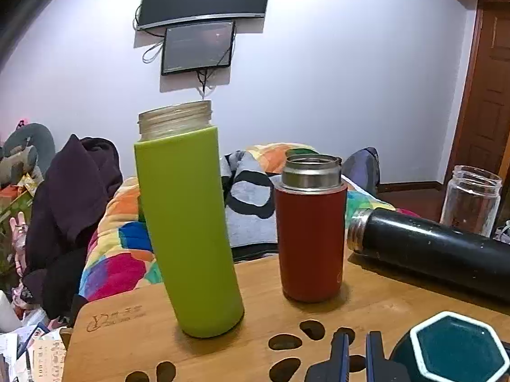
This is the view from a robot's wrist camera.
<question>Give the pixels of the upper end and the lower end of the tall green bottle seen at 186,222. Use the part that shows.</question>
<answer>174,105 and 218,336</answer>
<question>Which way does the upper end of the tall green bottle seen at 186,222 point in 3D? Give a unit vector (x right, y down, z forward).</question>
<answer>[-0.08, -0.95, -0.29]</answer>
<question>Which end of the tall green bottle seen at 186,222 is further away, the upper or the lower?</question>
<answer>Lower.</answer>
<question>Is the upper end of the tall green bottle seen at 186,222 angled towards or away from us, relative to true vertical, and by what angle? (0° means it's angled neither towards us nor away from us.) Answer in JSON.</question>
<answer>{"direction": "none", "degrees": 0}</answer>
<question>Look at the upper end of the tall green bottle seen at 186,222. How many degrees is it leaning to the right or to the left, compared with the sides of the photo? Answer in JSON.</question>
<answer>{"direction": "left", "degrees": 11}</answer>
